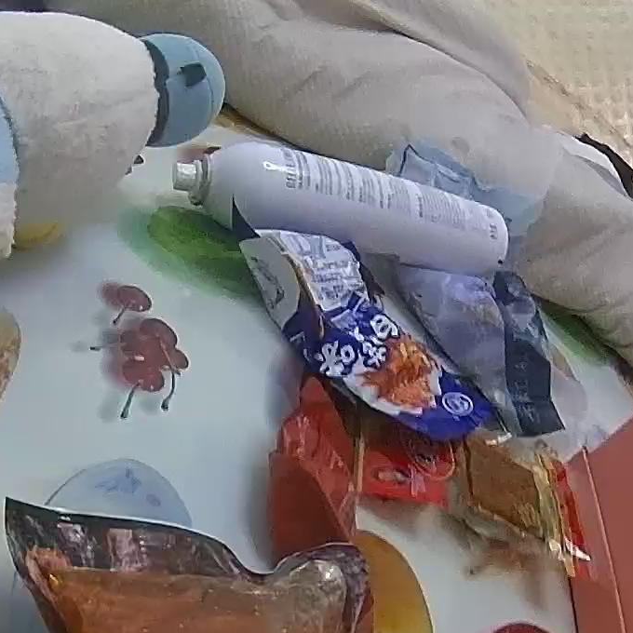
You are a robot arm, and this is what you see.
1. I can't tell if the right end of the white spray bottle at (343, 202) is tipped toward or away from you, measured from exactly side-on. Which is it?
away
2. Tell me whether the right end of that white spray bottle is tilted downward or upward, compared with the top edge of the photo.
down
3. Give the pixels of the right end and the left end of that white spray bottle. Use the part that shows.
(507, 253) and (174, 167)
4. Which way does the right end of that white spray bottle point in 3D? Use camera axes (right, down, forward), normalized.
(0.87, 0.14, 0.47)
